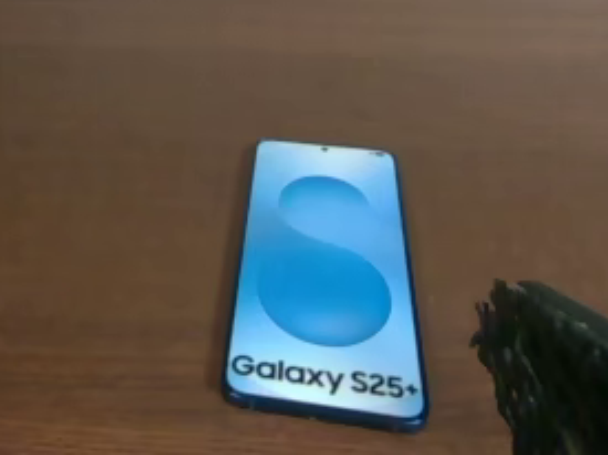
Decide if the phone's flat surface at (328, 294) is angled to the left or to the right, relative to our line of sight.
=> to the right
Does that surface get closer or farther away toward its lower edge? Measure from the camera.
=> closer
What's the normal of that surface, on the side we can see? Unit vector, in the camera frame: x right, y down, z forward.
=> (0.09, -0.72, -0.69)
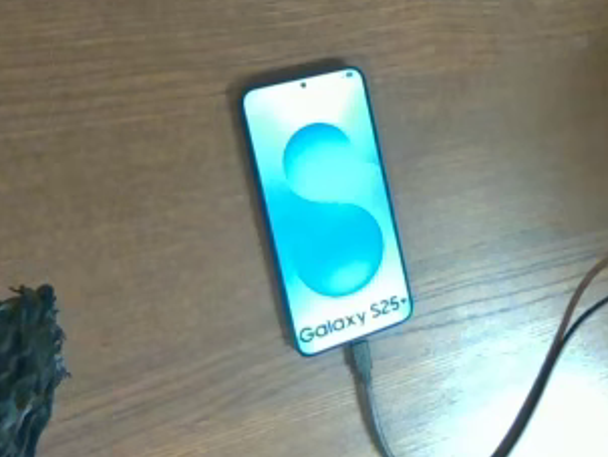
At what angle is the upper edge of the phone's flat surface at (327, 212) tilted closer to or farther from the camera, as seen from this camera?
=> 8° closer to the camera
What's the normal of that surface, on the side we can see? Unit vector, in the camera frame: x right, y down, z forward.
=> (0.25, 0.15, -0.96)
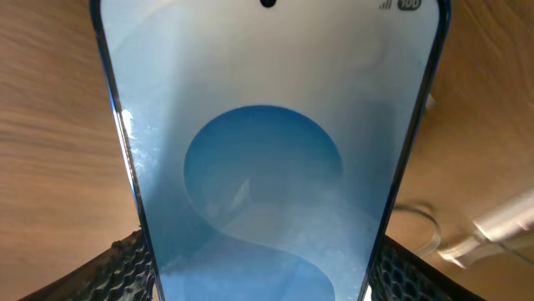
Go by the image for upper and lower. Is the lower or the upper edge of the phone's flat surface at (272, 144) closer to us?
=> the upper edge
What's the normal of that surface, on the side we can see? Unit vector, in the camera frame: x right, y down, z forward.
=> (-0.03, 0.43, -0.90)
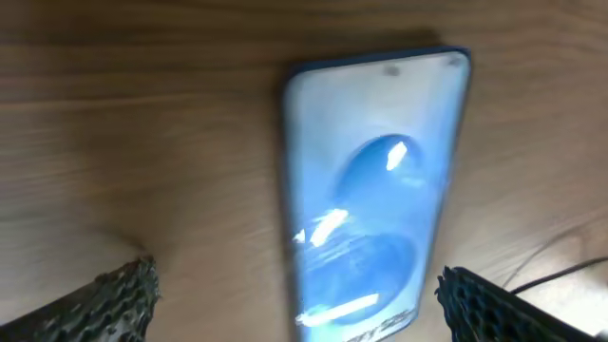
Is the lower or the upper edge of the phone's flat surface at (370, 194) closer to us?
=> the upper edge
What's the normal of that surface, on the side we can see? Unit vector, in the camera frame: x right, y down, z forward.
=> (0.41, 0.41, -0.81)
